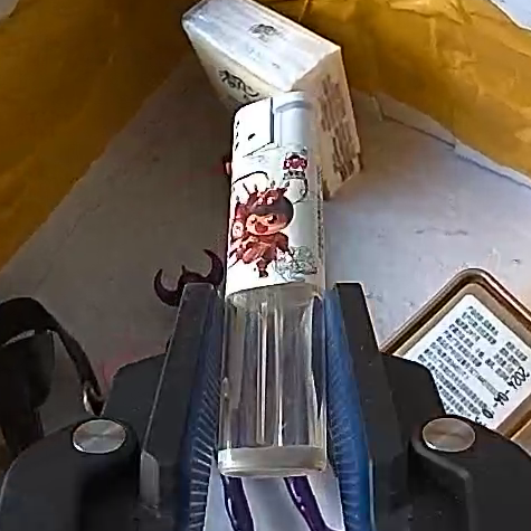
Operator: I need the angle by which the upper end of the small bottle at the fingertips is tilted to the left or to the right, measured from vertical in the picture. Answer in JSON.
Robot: {"direction": "left", "degrees": 1}
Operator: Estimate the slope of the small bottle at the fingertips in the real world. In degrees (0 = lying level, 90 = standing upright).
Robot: 4°
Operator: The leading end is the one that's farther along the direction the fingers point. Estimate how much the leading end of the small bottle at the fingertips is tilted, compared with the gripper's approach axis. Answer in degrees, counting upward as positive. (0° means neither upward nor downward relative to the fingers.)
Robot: 39
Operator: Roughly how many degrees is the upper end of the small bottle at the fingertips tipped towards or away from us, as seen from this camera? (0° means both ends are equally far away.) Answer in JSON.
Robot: {"direction": "away", "degrees": 24}
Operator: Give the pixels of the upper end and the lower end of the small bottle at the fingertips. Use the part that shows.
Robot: (271,93) and (276,477)
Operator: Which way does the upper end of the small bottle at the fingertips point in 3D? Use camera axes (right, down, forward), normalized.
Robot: x=-0.01, y=-0.91, z=0.41
